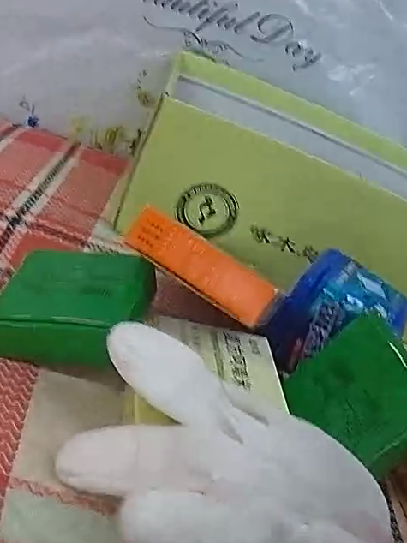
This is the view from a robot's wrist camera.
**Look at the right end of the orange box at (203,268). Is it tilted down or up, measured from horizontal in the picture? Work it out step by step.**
Ends: right (271,319); left (134,219)
Result: down

